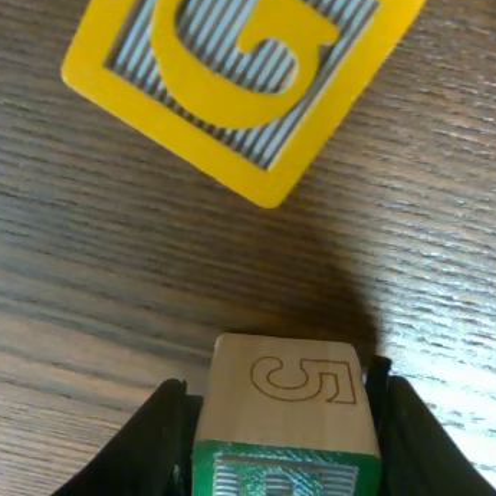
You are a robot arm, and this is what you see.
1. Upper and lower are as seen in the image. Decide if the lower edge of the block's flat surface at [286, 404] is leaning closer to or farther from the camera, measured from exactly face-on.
Closer
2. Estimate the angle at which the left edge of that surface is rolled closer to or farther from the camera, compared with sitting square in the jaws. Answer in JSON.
{"direction": "closer", "degrees": 2}
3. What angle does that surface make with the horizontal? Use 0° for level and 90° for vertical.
87°
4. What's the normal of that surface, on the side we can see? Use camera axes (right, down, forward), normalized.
[0.03, -0.90, -0.44]
